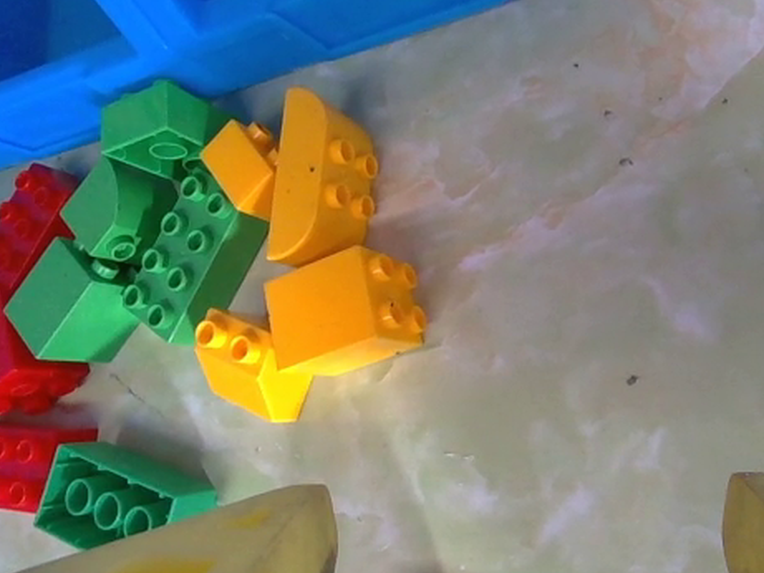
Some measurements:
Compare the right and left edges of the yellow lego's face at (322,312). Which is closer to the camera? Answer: right
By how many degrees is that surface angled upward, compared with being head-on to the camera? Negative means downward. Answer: 9
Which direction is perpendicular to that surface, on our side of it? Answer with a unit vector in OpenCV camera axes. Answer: [-0.50, -0.16, -0.85]
